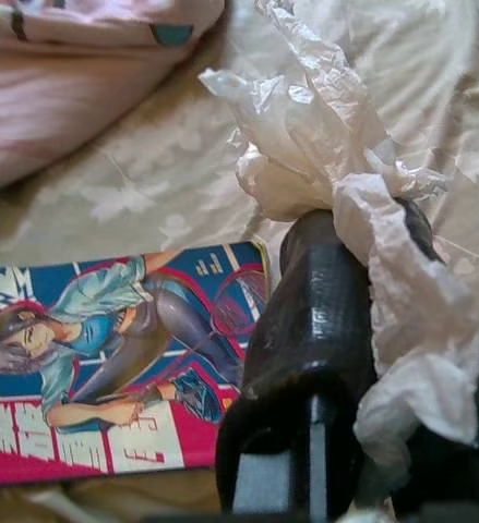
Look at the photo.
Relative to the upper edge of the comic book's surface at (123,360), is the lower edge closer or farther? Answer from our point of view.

closer

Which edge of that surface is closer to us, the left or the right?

right

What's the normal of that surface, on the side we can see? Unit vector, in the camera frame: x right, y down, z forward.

x=-0.30, y=-0.40, z=-0.87

